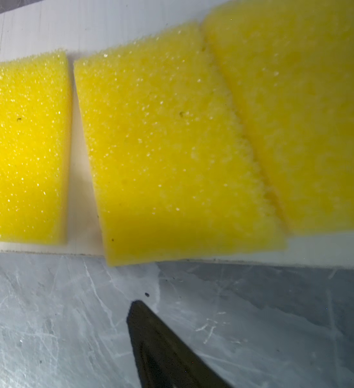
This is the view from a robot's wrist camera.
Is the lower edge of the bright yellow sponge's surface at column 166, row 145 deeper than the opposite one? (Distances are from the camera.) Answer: No
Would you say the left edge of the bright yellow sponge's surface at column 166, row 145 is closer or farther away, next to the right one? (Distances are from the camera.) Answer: Closer
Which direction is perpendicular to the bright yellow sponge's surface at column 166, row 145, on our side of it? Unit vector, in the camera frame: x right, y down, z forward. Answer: [0.25, -0.24, -0.94]
